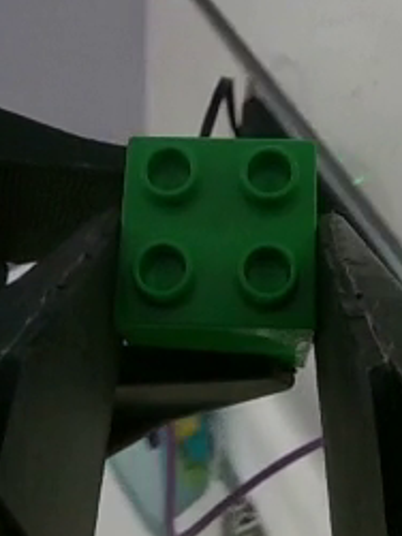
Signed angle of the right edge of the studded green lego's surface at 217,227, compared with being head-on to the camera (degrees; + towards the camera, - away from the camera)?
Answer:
5
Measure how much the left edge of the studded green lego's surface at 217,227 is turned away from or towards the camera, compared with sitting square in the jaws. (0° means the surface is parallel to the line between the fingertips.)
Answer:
2 degrees away
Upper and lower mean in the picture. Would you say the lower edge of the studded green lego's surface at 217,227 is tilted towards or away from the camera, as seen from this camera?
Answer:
towards
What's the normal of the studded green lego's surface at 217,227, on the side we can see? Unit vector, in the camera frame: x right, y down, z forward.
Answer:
(-0.11, -0.17, -0.98)
